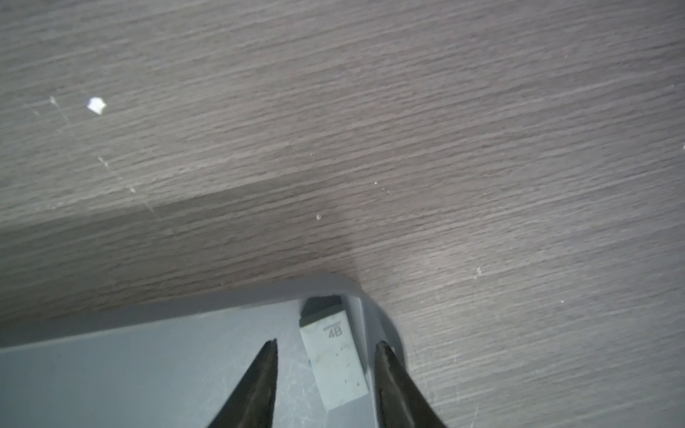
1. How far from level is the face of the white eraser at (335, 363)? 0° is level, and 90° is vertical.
3 deg.
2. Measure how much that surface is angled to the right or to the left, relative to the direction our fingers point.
Right by 1 deg.
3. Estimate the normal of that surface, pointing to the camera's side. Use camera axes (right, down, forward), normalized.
(0.06, 0.06, -1.00)
